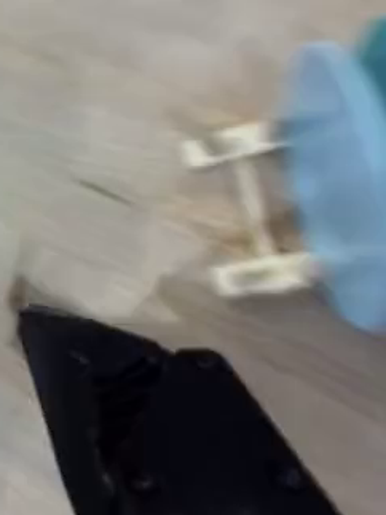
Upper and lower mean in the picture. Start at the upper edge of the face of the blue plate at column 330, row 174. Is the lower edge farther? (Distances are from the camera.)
Yes.
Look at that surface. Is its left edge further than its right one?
Yes.
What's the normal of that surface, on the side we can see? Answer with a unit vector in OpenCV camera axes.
[-0.98, 0.17, -0.08]
